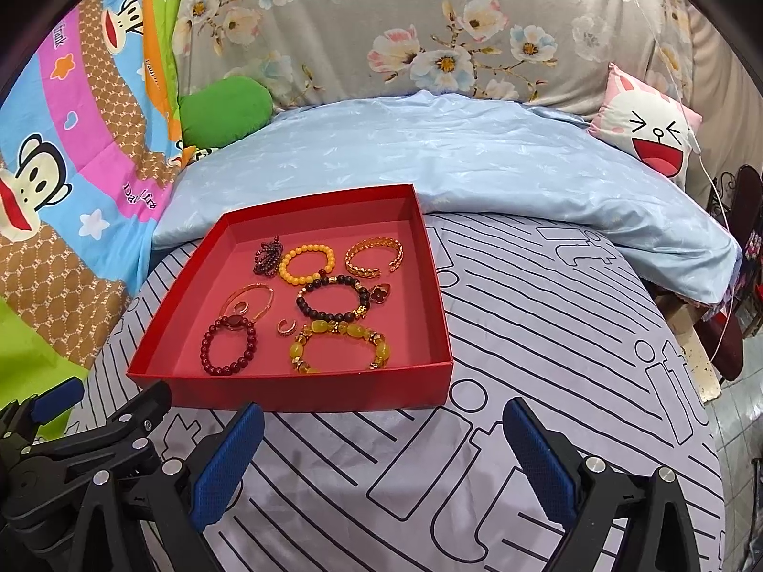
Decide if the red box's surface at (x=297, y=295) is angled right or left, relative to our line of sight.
Left
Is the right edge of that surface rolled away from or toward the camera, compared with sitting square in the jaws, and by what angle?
6° toward
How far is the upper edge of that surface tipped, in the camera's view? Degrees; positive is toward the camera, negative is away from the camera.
-48
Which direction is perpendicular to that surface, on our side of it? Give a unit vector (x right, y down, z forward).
[-0.10, -0.73, -0.67]
